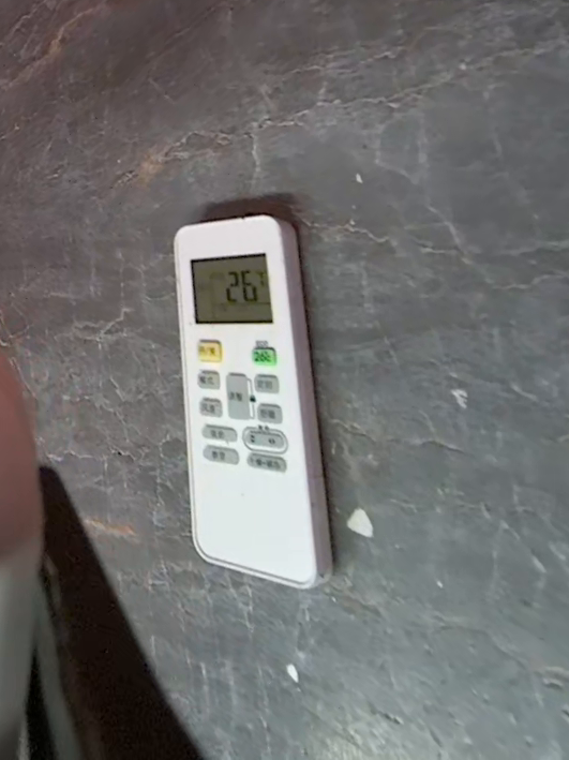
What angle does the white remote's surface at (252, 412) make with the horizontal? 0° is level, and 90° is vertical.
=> 1 deg
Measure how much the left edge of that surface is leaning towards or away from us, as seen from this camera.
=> 33 deg away from us
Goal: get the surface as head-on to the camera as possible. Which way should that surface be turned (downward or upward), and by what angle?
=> turn it 3 deg upward
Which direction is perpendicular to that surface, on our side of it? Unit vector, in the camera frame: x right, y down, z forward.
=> (-0.51, 0.02, -0.86)
